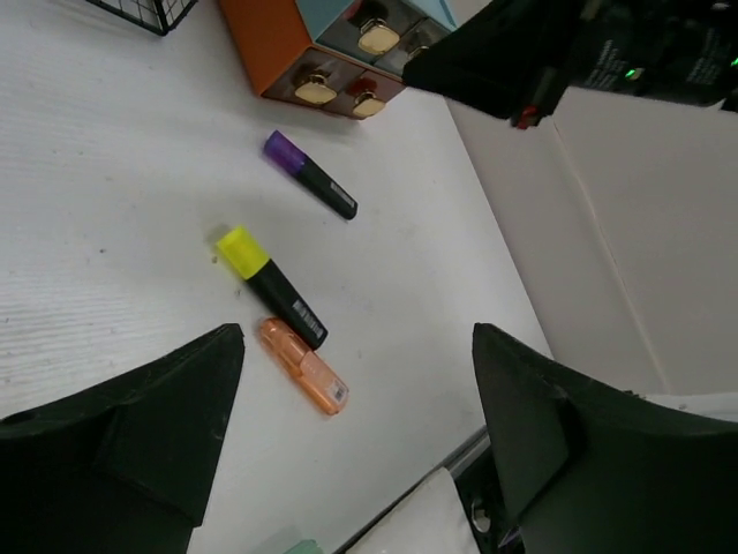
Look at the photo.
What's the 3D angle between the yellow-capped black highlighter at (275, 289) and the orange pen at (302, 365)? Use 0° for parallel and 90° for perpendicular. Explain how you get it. Ends: lower (322, 343); upper (226, 233)
Axis, upper to lower (right, down, forward): x=0.58, y=0.75, z=0.31
Other ends: upper (264, 321); lower (342, 409)
Other axis, lower to upper: x=-0.61, y=-0.76, z=-0.20
Result: 6 deg
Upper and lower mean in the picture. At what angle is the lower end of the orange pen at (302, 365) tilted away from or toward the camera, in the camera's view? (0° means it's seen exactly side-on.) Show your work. Ends: lower (342, 409); upper (264, 321)
Axis, upper to lower (right, down, forward): x=0.61, y=0.76, z=0.20
Result: 15 deg away from the camera
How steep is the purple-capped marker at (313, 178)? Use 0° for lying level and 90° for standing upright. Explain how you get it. Ends: right (356, 214); left (267, 139)
Axis, left to right (right, down, forward): x=0.67, y=0.50, z=0.55
Up: x=0.73, y=-0.37, z=-0.58
Result: 1 deg
